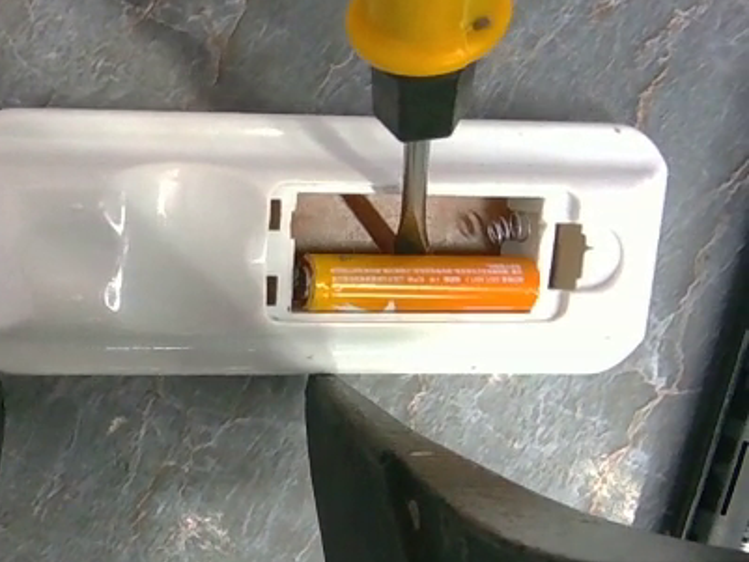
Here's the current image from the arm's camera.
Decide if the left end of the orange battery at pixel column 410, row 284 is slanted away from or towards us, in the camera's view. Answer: Towards
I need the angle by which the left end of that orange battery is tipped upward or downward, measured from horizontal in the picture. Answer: Up by 1 deg
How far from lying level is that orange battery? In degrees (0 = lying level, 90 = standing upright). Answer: 3 deg
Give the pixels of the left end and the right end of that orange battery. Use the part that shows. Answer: column 294, row 283 and column 539, row 285
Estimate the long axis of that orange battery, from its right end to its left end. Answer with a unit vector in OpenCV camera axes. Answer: [-0.96, -0.01, -0.29]
